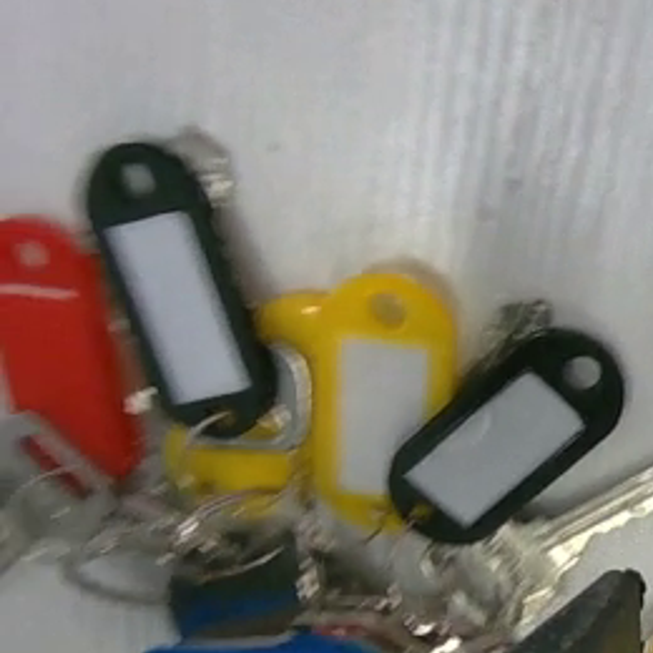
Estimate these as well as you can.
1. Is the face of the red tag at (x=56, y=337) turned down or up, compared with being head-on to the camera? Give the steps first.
Normal (right, down, forward): x=-0.44, y=0.28, z=-0.85
Result: Down.
